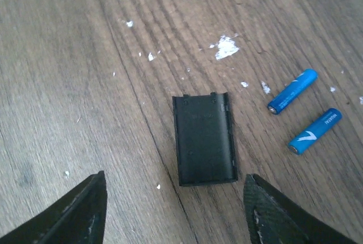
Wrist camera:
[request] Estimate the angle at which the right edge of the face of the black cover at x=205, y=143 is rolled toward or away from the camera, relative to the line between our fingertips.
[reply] 2° away
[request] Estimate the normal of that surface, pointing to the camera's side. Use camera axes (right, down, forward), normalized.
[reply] x=0.03, y=-0.12, z=-0.99
